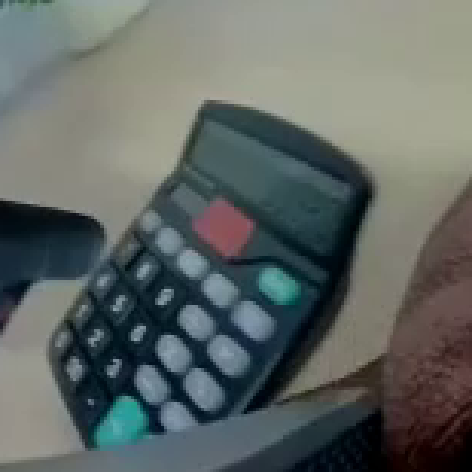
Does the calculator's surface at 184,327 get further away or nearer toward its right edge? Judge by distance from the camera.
nearer
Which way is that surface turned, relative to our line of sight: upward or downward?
up
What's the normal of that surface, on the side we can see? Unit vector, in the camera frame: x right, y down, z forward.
(-0.55, -0.42, -0.72)
